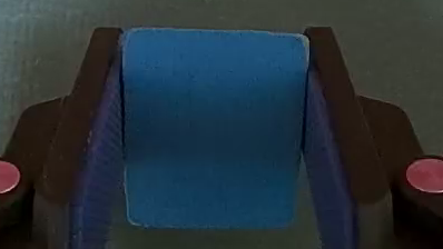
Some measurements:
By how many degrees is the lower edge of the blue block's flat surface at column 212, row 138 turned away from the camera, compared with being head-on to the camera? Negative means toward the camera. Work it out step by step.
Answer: Normal (right, down, forward): [0.00, 0.53, -0.84]
Result: 34
